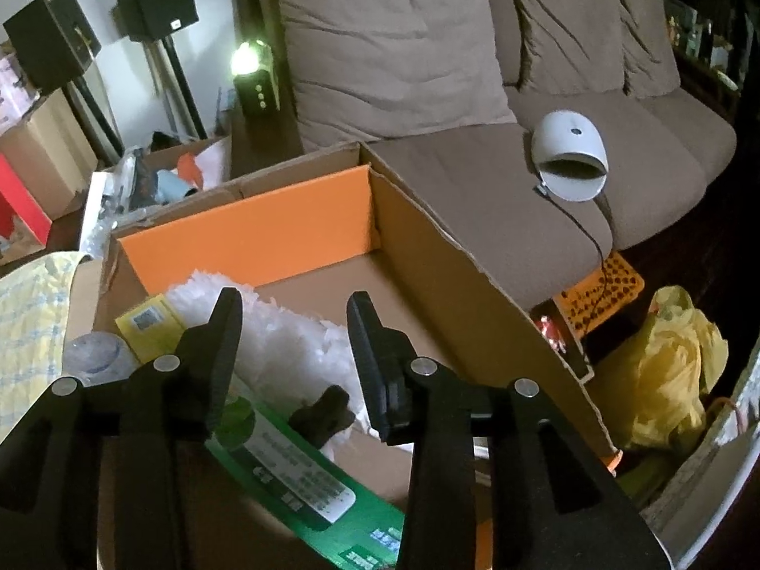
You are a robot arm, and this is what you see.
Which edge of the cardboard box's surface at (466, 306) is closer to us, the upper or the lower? The upper edge
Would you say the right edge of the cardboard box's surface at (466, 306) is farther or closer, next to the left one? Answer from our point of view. Closer
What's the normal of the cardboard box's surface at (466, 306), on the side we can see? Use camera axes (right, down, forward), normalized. x=-0.88, y=0.32, z=-0.35
